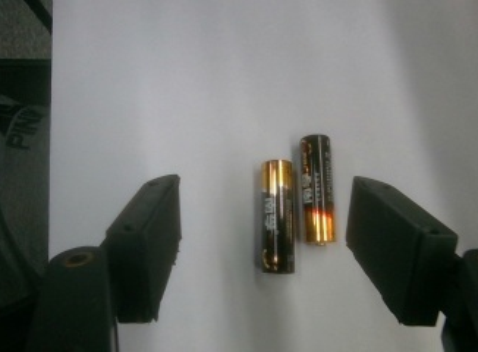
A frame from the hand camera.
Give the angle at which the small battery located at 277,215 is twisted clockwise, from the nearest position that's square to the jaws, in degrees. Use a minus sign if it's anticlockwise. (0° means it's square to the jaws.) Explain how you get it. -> Ends: upper 277,160; lower 277,272
Axis, lower to upper (right, down, forward): [0.02, -0.98, 0.22]
Fingers: [-0.01, -0.31, 0.95]
Result: 1
